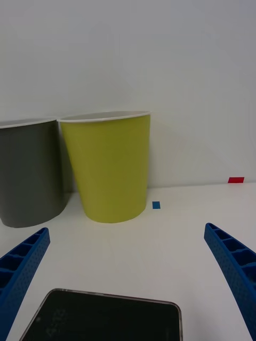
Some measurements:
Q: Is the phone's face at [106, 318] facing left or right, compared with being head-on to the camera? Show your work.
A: Normal (right, down, forward): x=-0.07, y=-0.93, z=-0.35
Result: left
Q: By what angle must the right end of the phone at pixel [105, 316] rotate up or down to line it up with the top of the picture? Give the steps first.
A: Ends: right [181, 322]; left [28, 310]
Result: turn it up by 4 degrees
